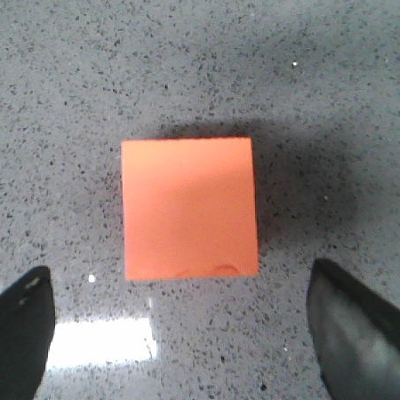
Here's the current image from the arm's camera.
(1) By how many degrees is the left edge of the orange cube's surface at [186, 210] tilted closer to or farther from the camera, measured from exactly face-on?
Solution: 3° closer to the camera
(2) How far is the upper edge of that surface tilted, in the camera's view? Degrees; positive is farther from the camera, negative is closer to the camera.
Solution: 2
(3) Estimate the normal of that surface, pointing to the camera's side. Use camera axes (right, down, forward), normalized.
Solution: x=0.08, y=-0.06, z=-1.00
